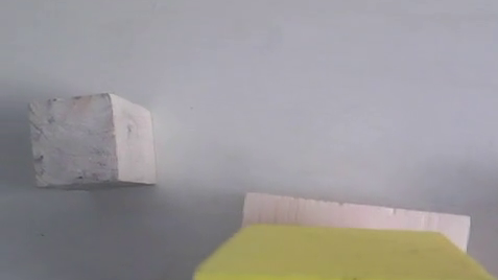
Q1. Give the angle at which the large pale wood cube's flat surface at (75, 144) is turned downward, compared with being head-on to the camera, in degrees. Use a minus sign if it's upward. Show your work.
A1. Normal (right, down, forward): x=-0.25, y=-0.11, z=-0.96
Result: -6

